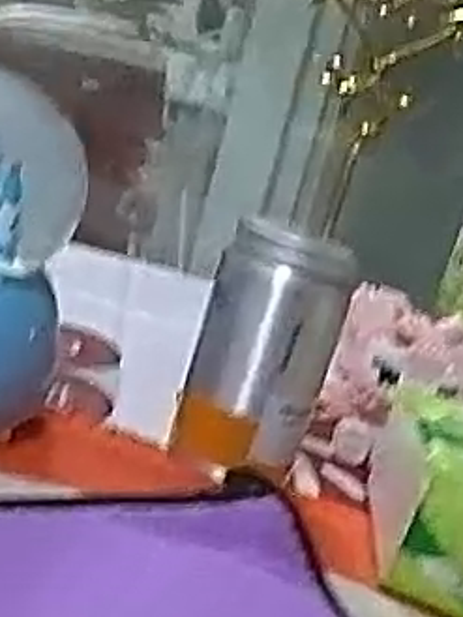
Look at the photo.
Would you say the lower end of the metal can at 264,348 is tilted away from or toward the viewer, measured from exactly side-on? Away
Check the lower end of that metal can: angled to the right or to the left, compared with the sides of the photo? Left
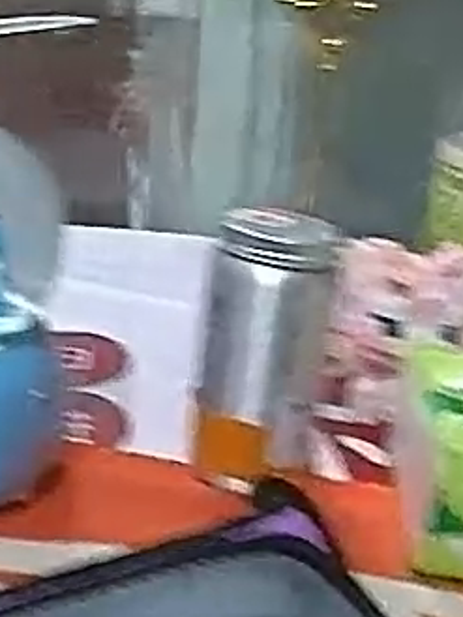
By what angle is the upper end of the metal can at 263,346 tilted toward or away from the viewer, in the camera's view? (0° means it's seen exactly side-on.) 16 deg toward
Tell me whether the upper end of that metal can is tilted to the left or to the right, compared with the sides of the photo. Right
